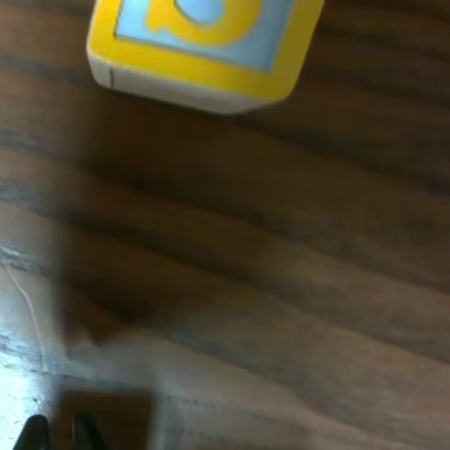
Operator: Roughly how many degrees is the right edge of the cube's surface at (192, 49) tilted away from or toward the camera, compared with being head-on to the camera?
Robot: Away by 7 degrees.
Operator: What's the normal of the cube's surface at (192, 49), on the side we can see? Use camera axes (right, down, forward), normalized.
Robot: (0.19, 0.21, -0.96)
